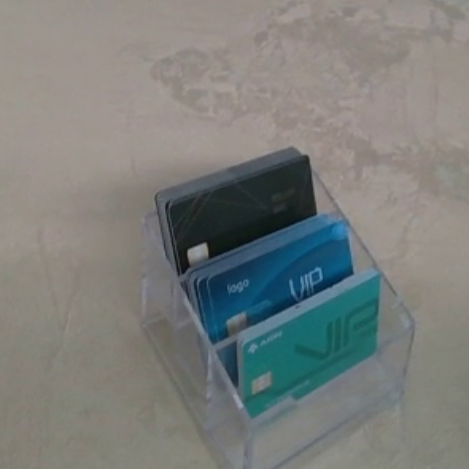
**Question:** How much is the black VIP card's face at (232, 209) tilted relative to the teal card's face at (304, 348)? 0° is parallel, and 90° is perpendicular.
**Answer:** 14 deg.

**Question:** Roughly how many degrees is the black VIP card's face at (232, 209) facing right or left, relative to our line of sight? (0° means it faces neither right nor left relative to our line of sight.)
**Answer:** 33 deg right.

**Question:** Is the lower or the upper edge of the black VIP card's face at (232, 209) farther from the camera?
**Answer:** Lower.

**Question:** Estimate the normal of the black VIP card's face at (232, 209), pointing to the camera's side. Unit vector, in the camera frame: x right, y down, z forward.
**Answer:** (0.54, 0.16, -0.82)

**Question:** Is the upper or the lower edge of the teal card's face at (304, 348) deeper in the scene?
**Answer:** Lower.

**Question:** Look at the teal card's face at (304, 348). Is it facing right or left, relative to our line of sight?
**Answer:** Right.

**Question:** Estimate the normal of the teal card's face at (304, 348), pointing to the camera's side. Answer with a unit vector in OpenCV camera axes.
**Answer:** (0.59, 0.37, -0.72)

